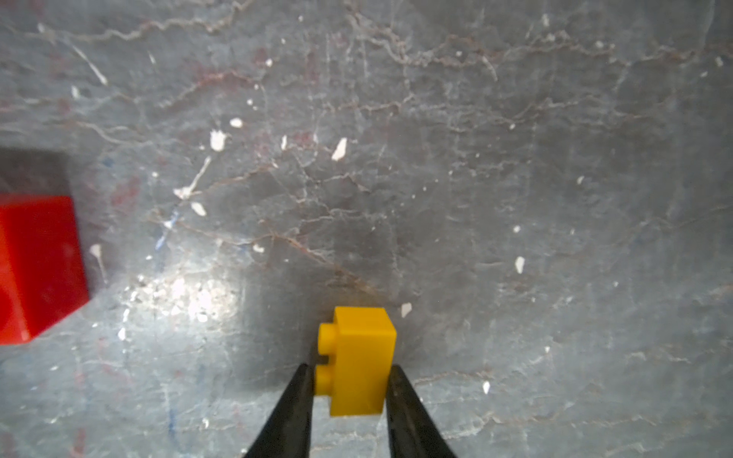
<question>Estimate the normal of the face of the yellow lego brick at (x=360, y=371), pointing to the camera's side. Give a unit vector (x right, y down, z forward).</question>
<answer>x=0.17, y=0.21, z=-0.96</answer>
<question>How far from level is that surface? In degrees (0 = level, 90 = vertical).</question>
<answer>3 degrees</answer>
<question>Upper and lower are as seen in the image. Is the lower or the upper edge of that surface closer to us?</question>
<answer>upper</answer>
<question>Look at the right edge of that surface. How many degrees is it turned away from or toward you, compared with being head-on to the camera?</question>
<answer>away by 11 degrees</answer>
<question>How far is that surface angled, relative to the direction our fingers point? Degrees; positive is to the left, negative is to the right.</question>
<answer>-8</answer>
